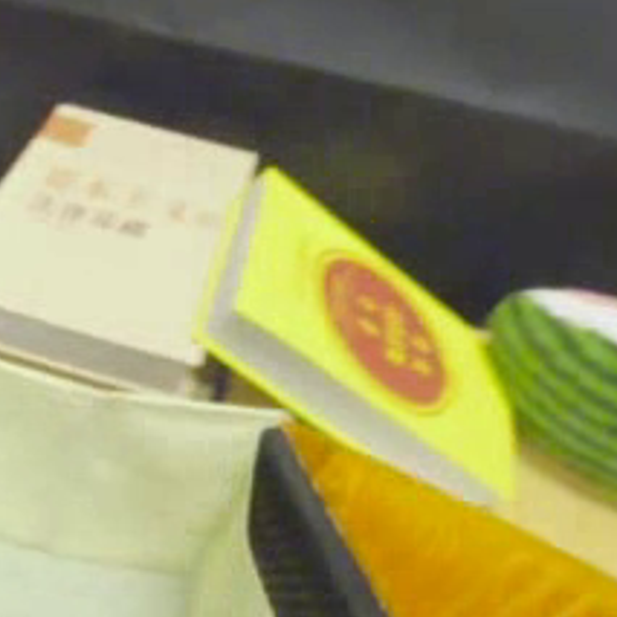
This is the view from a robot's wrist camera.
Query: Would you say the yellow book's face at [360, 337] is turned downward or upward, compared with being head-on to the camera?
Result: Up
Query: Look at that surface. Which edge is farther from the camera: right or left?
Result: Right
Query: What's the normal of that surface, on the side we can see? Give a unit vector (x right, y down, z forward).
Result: x=0.72, y=-0.49, z=-0.49
